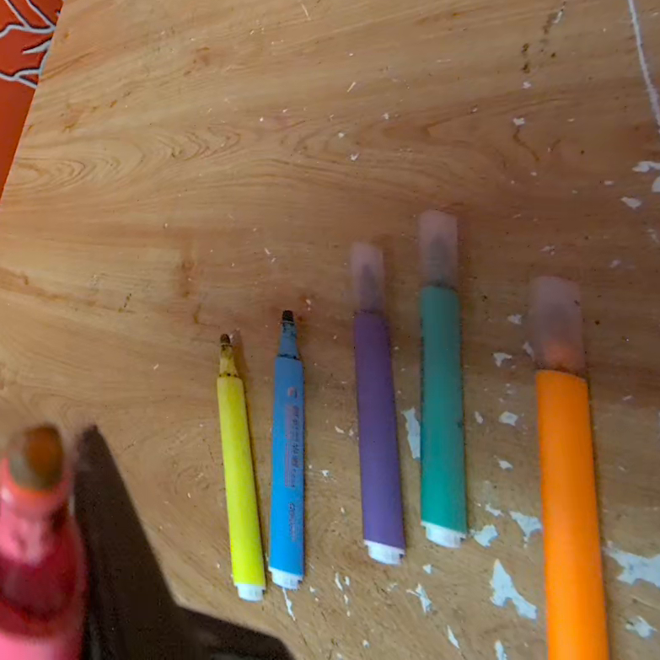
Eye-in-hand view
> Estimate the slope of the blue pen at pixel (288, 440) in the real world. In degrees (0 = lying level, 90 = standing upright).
0 deg.
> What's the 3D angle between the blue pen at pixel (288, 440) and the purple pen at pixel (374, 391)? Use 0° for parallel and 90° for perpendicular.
1 deg.
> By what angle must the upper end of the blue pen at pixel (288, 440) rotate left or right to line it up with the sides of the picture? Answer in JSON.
{"turn": "left", "degrees": 1}
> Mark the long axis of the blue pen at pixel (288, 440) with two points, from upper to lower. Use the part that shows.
(290, 311) and (287, 590)
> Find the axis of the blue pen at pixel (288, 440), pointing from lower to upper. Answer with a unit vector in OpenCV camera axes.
[0.05, -0.97, 0.24]
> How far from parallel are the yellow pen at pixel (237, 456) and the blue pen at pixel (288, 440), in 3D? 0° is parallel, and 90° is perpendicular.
12 deg.
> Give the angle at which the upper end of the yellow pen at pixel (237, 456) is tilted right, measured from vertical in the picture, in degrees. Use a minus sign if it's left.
-6
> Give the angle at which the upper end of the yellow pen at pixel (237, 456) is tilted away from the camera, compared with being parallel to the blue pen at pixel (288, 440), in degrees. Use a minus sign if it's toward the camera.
7
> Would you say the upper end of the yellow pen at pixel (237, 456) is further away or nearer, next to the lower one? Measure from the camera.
Further away.
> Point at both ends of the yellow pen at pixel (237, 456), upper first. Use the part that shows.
(225, 335) and (252, 601)
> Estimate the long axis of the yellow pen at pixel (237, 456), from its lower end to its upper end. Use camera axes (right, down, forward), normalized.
[-0.13, -0.93, 0.34]
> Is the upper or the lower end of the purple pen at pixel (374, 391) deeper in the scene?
Upper.
